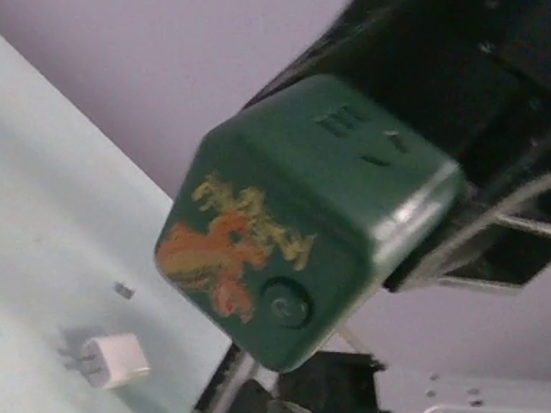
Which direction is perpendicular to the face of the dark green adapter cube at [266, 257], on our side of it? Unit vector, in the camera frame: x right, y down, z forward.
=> [-0.46, 0.33, -0.83]
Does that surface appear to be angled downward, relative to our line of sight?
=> Yes
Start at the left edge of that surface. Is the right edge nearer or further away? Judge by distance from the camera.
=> Nearer
